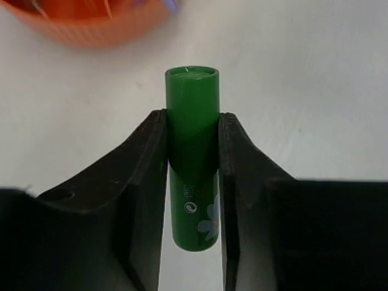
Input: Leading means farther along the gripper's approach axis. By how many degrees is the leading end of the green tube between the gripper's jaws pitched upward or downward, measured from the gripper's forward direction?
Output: Up by 52°
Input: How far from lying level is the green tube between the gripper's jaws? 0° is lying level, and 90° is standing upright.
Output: 22°
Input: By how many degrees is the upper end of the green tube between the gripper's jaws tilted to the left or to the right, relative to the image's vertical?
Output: Left by 1°
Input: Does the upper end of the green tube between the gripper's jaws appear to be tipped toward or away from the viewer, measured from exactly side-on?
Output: Toward
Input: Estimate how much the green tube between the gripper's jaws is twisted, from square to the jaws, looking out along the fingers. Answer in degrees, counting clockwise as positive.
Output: 0
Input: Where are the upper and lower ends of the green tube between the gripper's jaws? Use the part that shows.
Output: <192, 67> and <195, 251>
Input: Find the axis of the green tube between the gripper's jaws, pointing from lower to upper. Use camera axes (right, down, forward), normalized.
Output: x=-0.02, y=-0.92, z=-0.38
